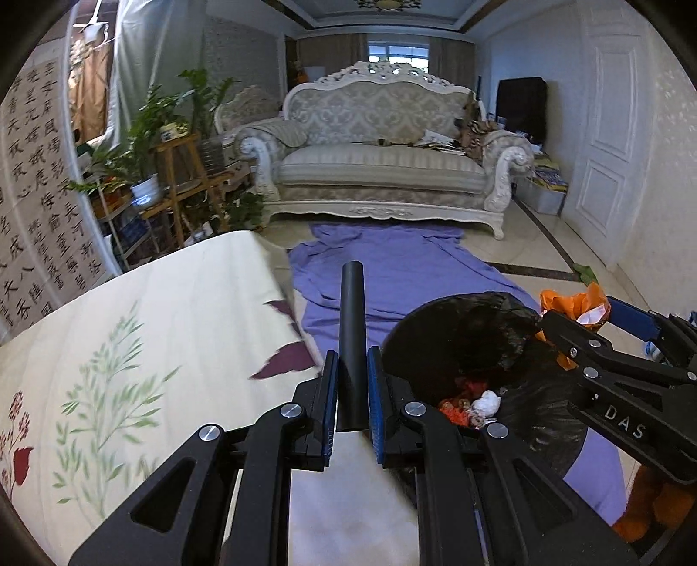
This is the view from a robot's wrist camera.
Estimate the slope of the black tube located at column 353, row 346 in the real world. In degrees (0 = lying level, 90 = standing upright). 9 degrees
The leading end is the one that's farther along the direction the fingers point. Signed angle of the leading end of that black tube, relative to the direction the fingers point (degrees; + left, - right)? -1
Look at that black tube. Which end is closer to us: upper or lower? the lower end
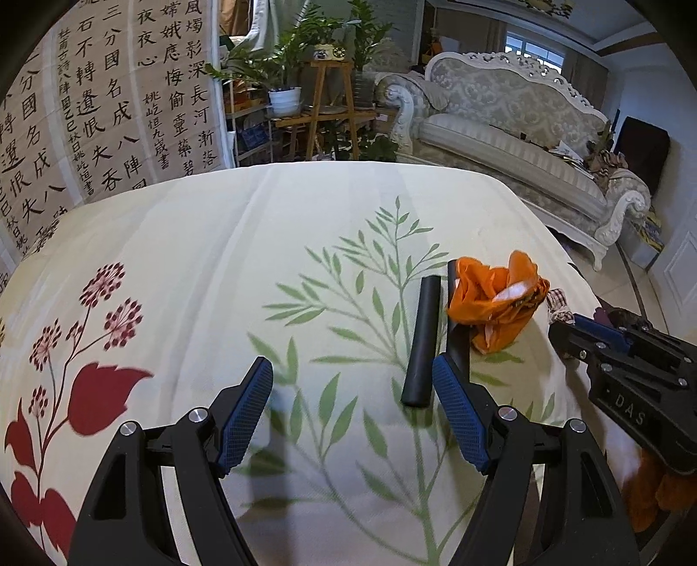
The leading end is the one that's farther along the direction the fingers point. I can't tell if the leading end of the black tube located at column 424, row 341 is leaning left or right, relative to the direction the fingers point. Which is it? right
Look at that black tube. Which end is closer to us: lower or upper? the lower end
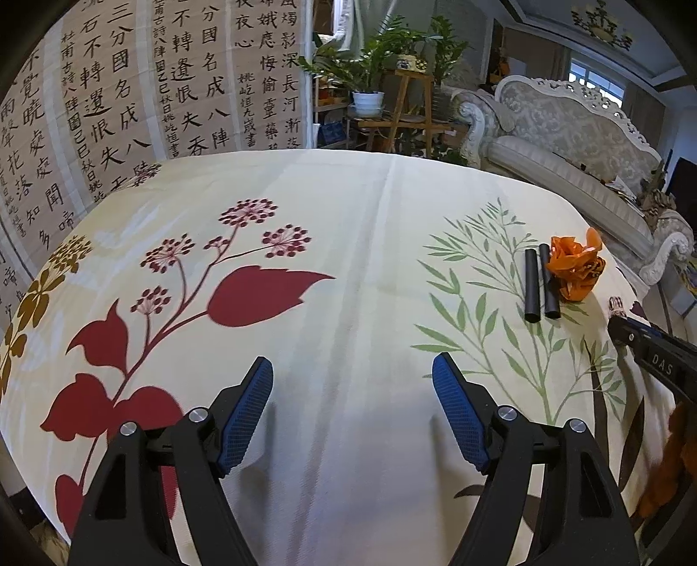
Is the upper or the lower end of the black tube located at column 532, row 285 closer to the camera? the lower end
